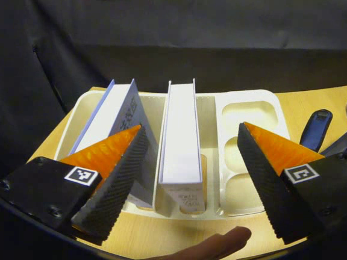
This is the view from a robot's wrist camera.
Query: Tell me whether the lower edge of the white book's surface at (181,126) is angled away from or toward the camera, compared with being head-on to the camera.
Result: toward the camera
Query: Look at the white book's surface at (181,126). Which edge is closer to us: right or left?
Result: the right edge
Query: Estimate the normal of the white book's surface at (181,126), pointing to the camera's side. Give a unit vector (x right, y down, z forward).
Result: [-0.14, -0.64, -0.76]
